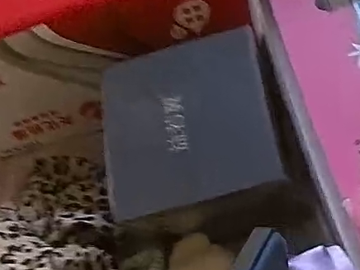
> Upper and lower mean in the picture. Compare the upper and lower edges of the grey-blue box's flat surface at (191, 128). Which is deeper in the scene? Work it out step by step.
Normal (right, down, forward): [-0.32, -0.39, -0.87]
Result: upper
